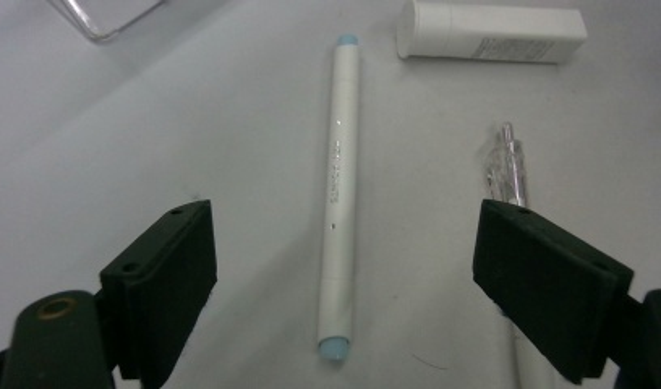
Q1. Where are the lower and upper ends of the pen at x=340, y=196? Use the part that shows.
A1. x=333, y=359 and x=346, y=34

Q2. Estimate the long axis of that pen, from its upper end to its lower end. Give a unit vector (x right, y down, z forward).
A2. [-0.05, 0.94, -0.34]

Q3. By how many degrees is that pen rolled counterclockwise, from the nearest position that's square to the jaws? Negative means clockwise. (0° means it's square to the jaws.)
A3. -4

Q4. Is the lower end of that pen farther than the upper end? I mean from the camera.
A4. no

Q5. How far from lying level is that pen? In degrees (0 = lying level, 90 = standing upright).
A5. 0 degrees

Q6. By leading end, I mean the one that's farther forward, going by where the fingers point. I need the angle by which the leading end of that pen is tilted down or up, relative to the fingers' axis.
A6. 53 degrees up

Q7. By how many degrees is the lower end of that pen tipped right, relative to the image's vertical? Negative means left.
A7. -2

